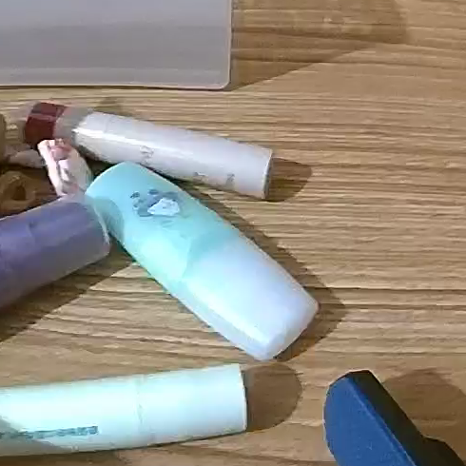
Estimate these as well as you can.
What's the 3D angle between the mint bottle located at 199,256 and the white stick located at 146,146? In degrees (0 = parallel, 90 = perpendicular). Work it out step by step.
Ends: right 296,341; left 100,173
Axis, left to right (right, down, forward): (0.71, 0.56, -0.43)
Other ends: right 271,179; left 19,115
Other axis, left to right: (0.95, 0.28, -0.16)
Result: 26°
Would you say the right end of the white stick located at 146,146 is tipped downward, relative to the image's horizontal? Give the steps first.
Ends: right 271,179; left 19,115
Result: yes
